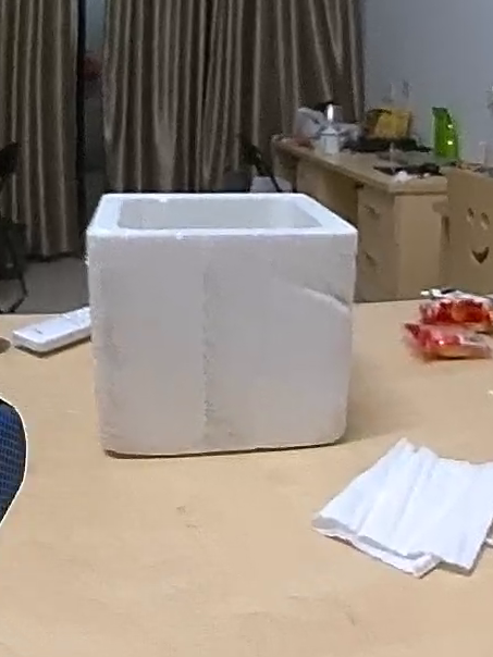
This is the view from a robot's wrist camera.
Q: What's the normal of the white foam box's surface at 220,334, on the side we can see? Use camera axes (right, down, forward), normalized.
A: x=0.15, y=0.35, z=-0.93
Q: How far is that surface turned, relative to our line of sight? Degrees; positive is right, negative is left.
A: 7
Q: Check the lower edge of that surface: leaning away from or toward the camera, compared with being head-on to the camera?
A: Away
